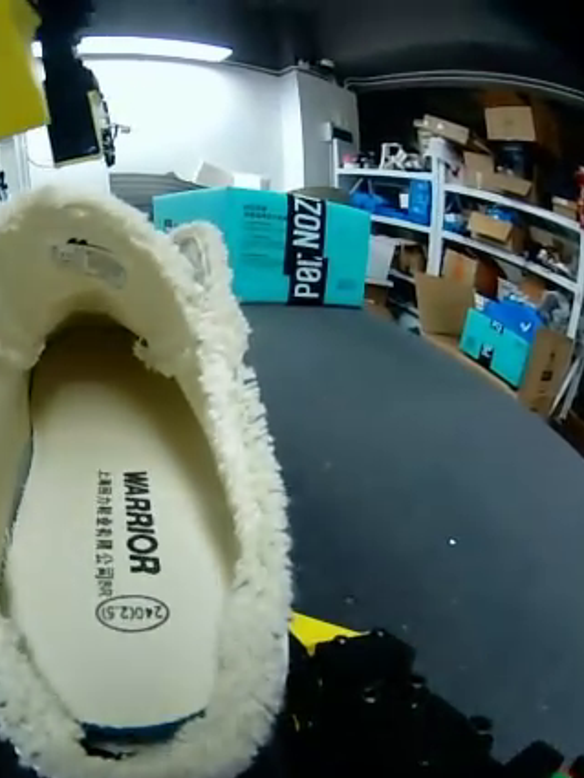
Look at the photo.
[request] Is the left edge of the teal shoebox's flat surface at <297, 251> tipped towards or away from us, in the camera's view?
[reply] Towards.
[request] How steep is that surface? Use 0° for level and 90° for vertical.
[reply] 90 deg.
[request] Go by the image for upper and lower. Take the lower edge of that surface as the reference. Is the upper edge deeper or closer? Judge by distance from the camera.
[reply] Closer.
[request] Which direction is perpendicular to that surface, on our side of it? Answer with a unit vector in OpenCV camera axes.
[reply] (0.51, 0.44, -0.74)
